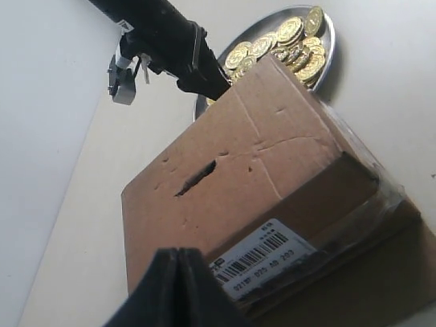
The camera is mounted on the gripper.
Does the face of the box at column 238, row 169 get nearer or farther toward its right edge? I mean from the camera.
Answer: Nearer.
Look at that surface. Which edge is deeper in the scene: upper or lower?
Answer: Upper.
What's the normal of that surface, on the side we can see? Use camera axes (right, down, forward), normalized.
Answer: x=-0.64, y=-0.45, z=-0.62
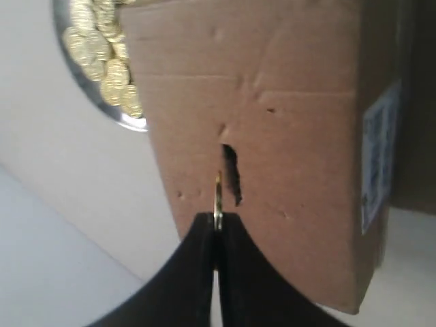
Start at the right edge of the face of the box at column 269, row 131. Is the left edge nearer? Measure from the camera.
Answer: No.
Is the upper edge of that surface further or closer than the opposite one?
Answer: Closer.
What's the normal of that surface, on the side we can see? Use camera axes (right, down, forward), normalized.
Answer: x=-0.54, y=0.49, z=-0.68
